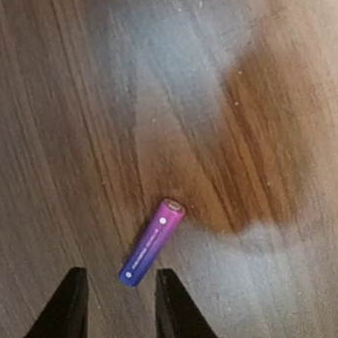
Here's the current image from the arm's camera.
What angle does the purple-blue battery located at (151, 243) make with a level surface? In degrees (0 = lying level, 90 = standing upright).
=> 2 degrees
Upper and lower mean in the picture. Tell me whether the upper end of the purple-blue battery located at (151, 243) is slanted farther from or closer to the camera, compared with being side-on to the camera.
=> closer
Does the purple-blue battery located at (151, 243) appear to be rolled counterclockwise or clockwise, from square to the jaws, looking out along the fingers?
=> CW
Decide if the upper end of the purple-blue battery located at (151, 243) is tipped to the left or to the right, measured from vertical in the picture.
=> right
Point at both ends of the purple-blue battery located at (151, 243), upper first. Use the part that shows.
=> (176, 201) and (126, 284)
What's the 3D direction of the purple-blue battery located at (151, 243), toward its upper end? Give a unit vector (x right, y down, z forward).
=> [0.43, -0.83, -0.34]
